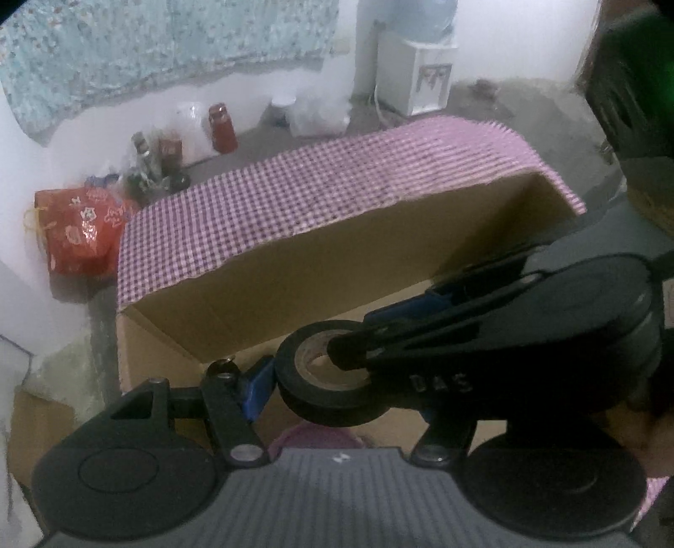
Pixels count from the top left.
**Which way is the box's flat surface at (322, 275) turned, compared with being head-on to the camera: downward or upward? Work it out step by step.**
Normal (right, down, forward): x=0.37, y=0.75, z=-0.55
Result: downward

